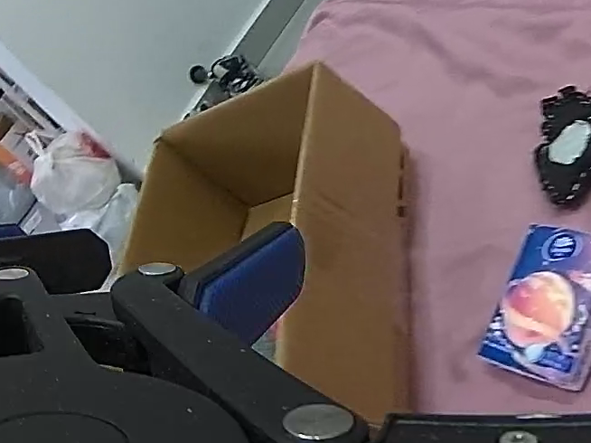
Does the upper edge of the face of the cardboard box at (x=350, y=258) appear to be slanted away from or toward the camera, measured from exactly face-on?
Away.
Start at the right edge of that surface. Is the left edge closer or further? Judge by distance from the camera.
Closer.
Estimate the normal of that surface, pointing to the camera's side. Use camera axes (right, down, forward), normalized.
(0.69, -0.27, -0.67)
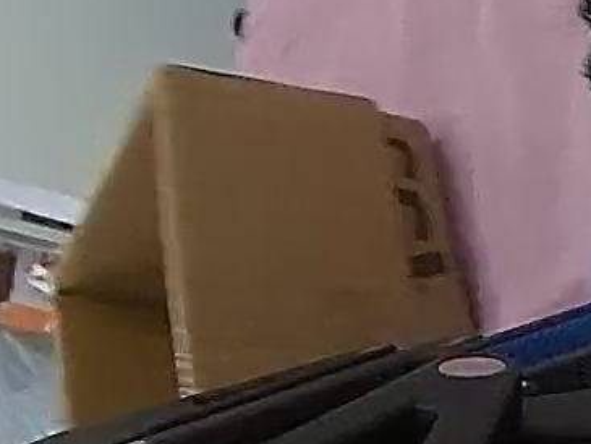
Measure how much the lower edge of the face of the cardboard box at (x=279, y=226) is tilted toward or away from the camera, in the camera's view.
30° toward.
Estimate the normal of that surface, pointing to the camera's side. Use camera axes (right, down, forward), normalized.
(0.31, -0.48, -0.82)
